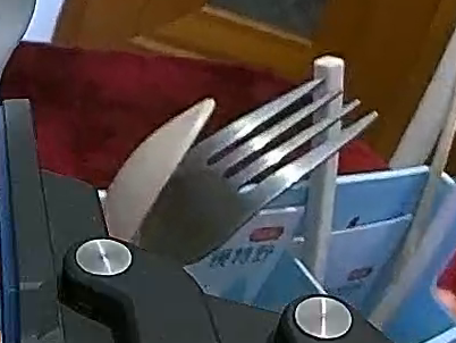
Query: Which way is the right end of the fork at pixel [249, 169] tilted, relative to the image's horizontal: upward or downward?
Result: up
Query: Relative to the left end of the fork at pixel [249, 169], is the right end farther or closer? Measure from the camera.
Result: farther
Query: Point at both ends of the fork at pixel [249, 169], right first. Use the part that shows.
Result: [348, 81] and [144, 250]
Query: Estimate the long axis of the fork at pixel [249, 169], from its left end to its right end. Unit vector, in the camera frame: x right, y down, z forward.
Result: x=0.65, y=-0.51, z=0.56
